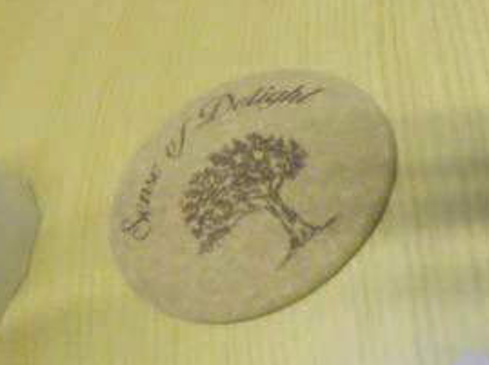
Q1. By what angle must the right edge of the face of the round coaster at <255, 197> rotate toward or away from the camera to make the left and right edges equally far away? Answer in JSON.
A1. {"turn": "away", "degrees": 26}

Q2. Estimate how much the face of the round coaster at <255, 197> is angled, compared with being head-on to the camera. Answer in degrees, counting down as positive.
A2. -31

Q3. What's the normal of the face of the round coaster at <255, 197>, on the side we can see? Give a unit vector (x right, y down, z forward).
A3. (-0.40, -0.49, -0.77)

